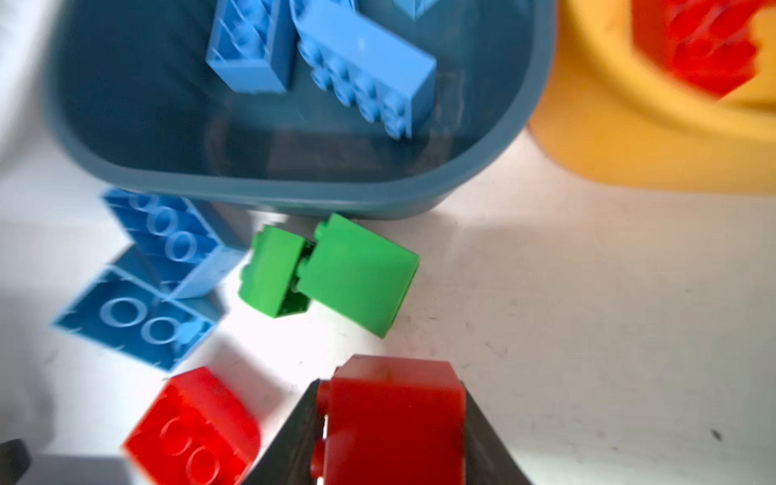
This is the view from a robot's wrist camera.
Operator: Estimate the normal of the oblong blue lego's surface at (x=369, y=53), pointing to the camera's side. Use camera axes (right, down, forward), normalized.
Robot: x=-0.11, y=-0.13, z=-0.98
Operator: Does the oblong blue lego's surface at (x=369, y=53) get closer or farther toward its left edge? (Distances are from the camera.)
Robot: farther
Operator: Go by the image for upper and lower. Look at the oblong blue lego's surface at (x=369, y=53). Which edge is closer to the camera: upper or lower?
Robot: lower
